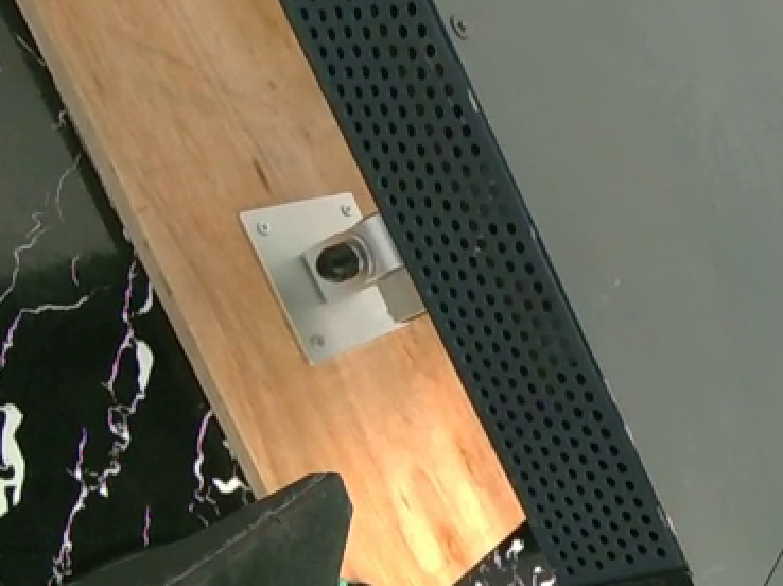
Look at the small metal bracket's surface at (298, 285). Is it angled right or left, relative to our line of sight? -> Right
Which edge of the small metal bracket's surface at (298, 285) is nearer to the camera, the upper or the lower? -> Lower
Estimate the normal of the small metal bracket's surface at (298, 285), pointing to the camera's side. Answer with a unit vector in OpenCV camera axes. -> [0.67, -0.34, -0.66]
